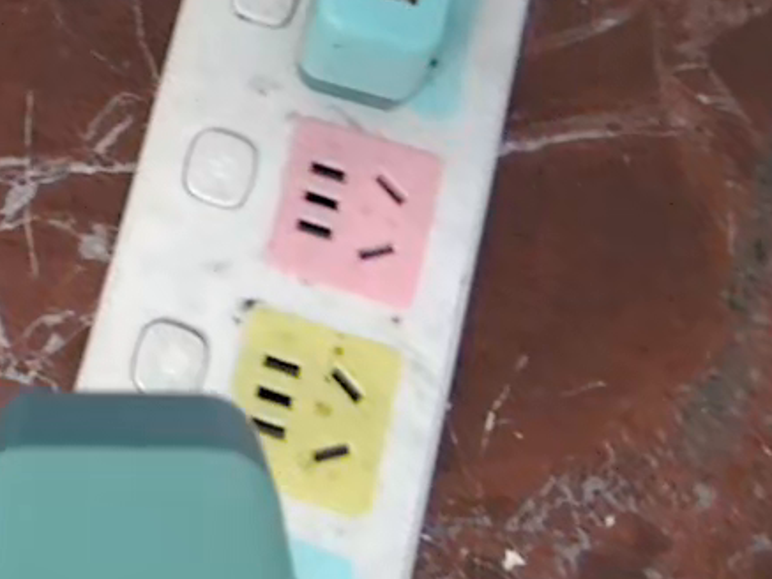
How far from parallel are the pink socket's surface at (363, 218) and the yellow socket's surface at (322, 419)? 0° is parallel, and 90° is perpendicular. 0°
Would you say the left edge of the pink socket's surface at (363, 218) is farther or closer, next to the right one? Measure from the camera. closer
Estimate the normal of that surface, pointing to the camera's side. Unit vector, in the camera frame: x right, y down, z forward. x=0.16, y=-0.07, z=-0.98
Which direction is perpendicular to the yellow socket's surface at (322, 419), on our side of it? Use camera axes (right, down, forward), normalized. x=0.16, y=-0.08, z=-0.98
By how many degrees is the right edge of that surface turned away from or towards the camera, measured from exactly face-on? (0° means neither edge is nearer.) 6° away
